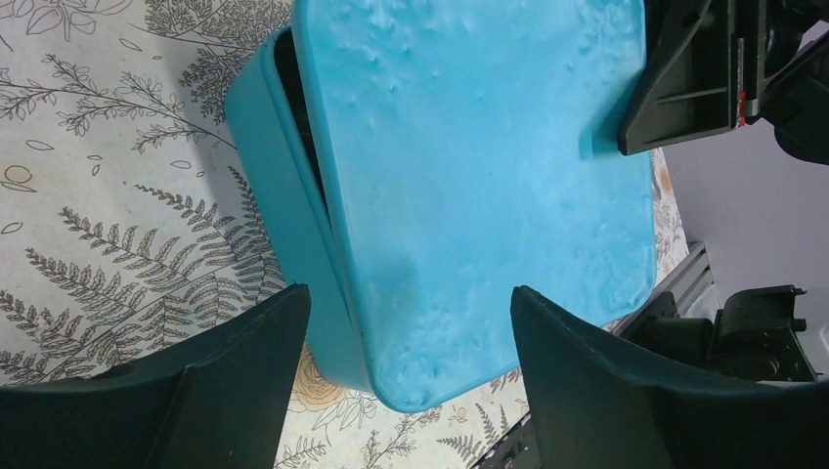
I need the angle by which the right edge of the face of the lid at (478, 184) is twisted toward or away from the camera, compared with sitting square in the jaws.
Away from the camera by 28 degrees
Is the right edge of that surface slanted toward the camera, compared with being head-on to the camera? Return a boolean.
False
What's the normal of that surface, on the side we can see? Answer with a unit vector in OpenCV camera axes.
[0.46, 0.09, -0.88]
